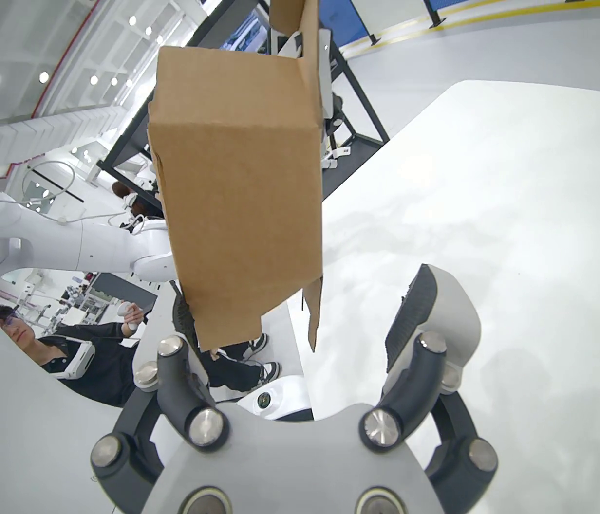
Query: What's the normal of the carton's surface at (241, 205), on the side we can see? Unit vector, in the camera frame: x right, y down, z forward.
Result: x=0.31, y=0.33, z=-0.89
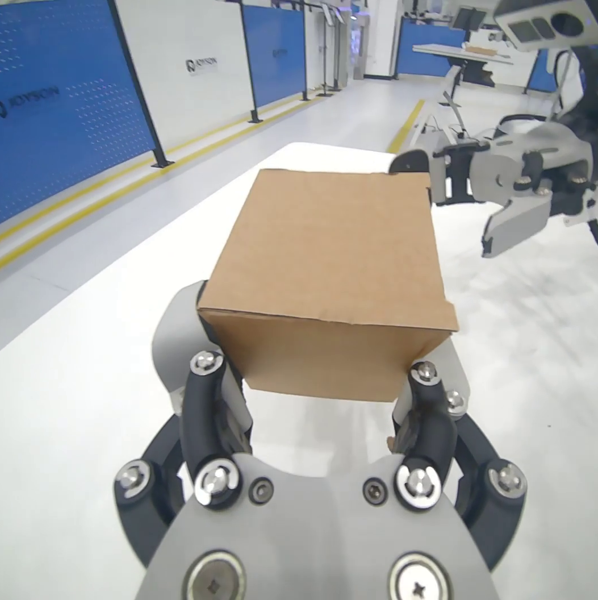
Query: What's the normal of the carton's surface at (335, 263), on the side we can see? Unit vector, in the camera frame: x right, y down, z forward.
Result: x=-0.09, y=-0.59, z=-0.80
